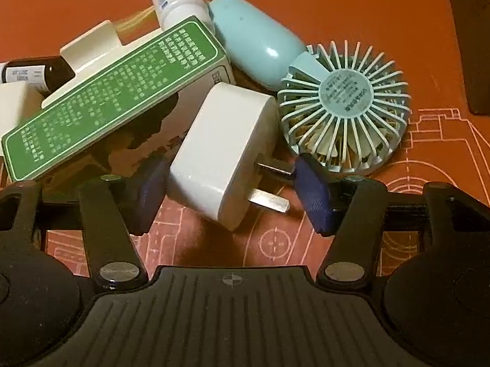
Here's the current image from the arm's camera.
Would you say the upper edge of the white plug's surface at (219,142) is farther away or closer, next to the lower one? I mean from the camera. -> farther away
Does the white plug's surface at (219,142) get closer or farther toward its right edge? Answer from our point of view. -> closer
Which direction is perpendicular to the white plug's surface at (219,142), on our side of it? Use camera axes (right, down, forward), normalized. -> [-0.10, -0.23, -0.97]
